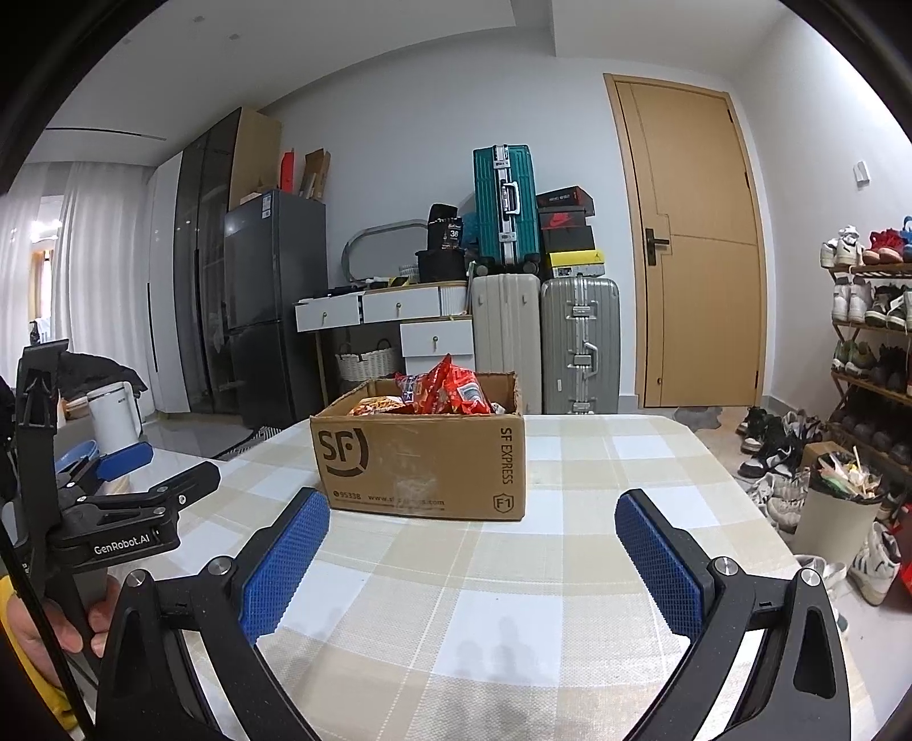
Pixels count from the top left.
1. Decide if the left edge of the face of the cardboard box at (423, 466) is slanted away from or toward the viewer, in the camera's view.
Away from the viewer.
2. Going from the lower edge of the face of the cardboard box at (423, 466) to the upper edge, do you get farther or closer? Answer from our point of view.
Closer.
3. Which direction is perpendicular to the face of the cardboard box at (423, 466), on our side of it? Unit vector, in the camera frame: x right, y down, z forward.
(-0.19, 0.18, -0.96)
